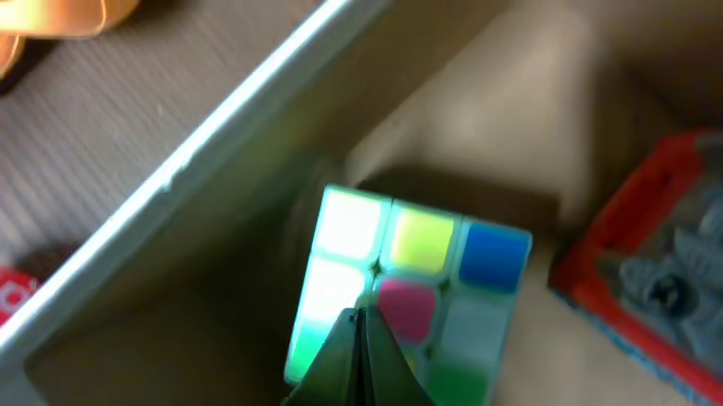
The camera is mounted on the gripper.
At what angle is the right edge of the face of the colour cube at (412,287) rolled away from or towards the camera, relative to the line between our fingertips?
towards by 6 degrees

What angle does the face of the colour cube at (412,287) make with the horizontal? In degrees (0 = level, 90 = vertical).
2 degrees

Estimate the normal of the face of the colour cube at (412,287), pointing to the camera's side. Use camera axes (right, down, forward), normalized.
[-0.10, 0.00, -1.00]

